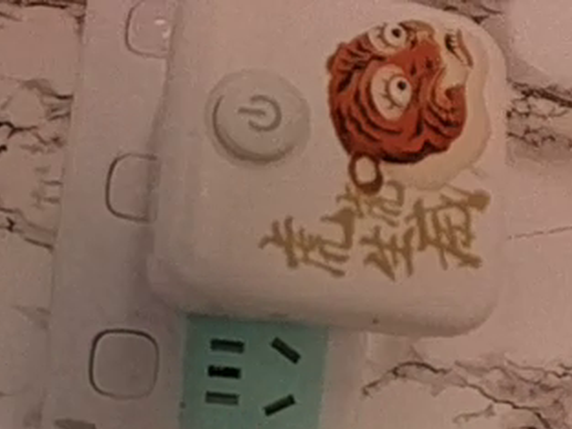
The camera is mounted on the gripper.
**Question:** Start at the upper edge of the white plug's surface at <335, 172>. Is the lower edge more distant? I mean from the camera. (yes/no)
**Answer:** No.

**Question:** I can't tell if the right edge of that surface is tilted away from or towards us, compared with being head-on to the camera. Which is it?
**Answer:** Away.

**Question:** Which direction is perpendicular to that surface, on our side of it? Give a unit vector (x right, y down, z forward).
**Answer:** (0.24, -0.16, -0.96)

